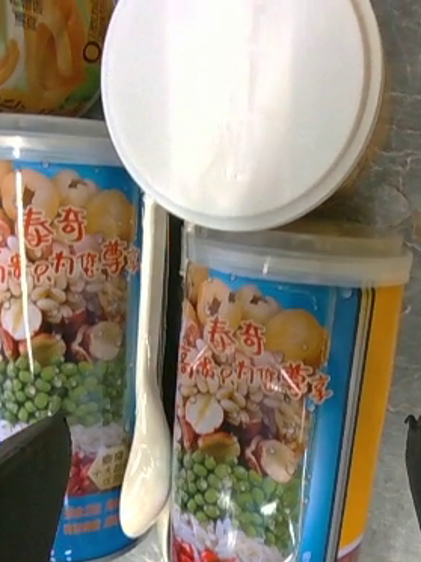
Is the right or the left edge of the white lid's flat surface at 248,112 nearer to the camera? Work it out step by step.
Normal (right, down, forward): x=-0.34, y=0.16, z=-0.93
Result: right
